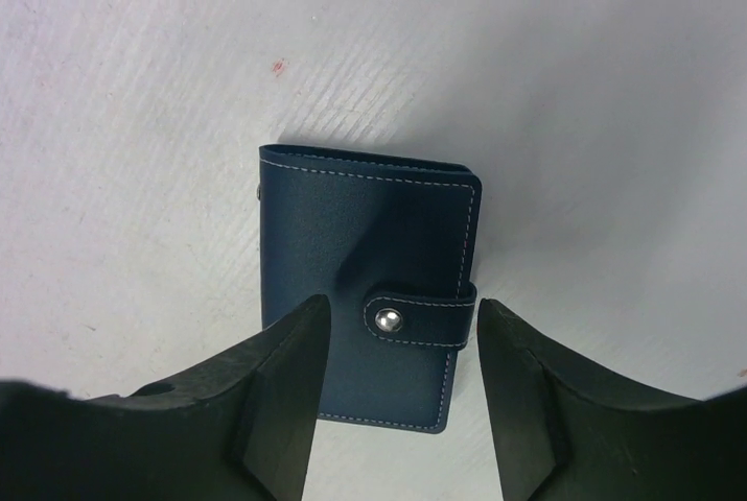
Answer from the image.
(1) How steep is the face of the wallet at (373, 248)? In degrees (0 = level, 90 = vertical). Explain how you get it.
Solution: Normal (right, down, forward): (-0.18, 0.36, -0.91)
Up: (-0.17, 0.35, -0.92)
Result: 1°
